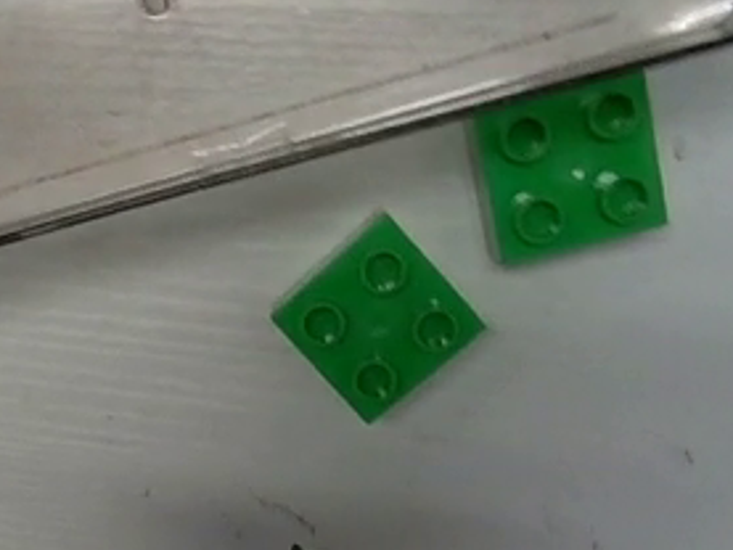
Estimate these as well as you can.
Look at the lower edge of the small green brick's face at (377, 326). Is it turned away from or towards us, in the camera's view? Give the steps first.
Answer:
Normal (right, down, forward): x=0.07, y=0.11, z=-0.99
Result: Away.
